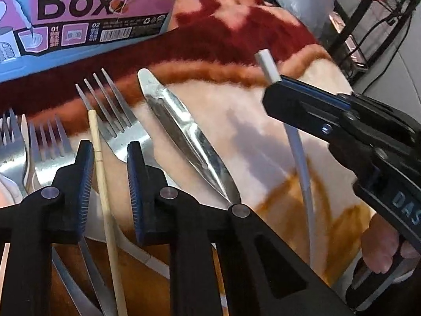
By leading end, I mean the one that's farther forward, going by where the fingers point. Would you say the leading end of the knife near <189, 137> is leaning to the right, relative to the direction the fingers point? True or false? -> False
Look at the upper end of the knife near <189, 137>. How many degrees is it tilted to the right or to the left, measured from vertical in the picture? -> 36° to the left
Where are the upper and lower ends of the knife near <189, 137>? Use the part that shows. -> <138, 70> and <236, 205>
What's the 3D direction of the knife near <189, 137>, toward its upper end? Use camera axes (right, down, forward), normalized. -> x=-0.59, y=-0.80, z=-0.03
